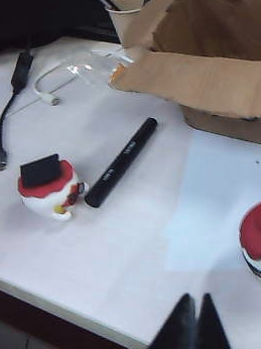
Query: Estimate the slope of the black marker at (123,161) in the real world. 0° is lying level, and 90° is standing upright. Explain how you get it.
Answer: Ends: lower (89,205); upper (154,119)
Axis, upper to lower (right, down, forward): x=-0.46, y=0.66, z=-0.59
Up: x=-0.24, y=-0.73, z=-0.64
Result: 0 degrees
